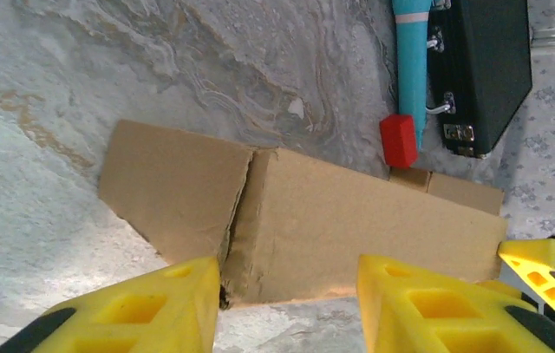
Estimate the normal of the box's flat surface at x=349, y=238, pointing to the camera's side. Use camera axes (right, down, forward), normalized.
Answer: (0.65, 0.13, -0.75)
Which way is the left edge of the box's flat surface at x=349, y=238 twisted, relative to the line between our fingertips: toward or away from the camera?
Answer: toward the camera
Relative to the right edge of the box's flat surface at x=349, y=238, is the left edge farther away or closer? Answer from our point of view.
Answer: closer
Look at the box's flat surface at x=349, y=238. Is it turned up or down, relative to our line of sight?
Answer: down
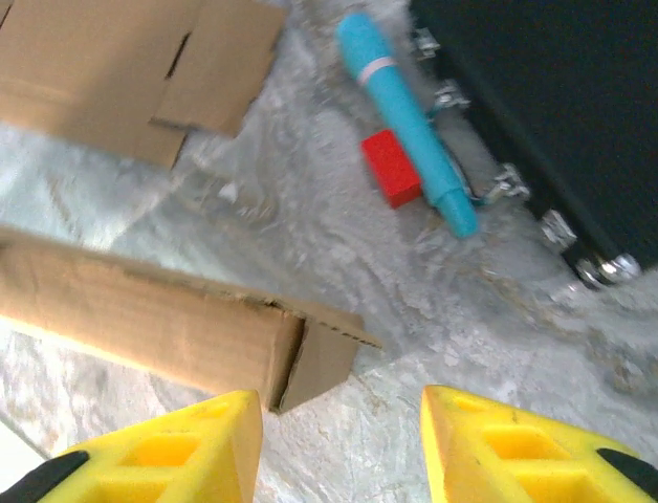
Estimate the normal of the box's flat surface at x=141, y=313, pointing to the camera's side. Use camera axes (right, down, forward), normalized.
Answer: (-0.24, -0.06, -0.97)
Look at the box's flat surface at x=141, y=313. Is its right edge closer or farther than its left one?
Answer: closer
